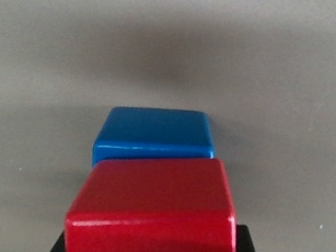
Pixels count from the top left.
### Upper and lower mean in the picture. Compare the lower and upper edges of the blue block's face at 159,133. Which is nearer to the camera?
the lower edge

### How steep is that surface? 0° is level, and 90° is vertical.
90°

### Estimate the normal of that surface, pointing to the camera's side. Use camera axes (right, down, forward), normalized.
[0.05, -0.94, -0.35]

